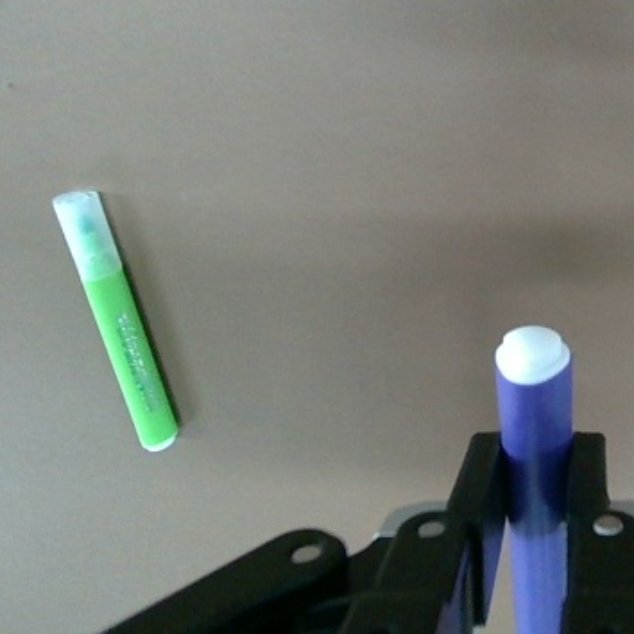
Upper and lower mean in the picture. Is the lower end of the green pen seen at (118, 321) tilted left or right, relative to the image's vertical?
Right
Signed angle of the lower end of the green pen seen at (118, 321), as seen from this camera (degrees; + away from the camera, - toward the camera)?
26
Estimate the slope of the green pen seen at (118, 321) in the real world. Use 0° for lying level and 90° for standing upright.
1°
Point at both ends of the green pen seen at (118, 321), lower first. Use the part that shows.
(164, 448) and (72, 191)
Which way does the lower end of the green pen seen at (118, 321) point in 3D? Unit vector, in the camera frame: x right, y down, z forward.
(0.20, 0.85, 0.49)
